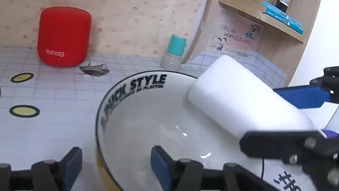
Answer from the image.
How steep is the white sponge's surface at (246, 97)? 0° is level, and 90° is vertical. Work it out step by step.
Normal (right, down, forward): x=0.08, y=-0.62, z=-0.78
Up: x=0.33, y=-0.82, z=-0.47
Result: 26 degrees
